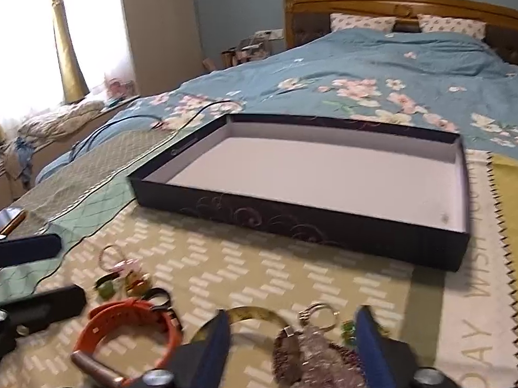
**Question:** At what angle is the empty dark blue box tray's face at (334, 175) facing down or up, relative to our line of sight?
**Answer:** 61 degrees up

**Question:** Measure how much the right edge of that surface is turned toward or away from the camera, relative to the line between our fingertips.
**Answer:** 5 degrees toward the camera

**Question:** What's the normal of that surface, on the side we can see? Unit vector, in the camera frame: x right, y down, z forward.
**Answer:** (-0.15, -0.84, -0.51)

